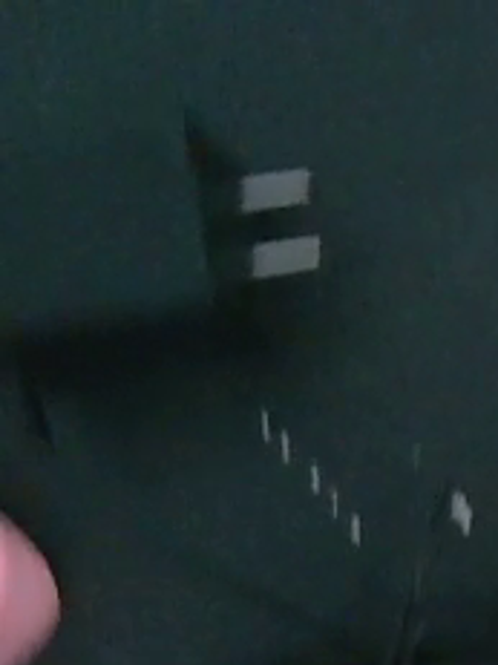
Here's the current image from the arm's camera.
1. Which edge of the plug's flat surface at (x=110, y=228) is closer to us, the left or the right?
right
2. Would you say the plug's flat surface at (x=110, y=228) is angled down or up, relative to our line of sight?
up
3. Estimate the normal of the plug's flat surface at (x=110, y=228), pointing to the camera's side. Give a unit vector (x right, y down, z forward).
x=-0.42, y=-0.32, z=-0.85
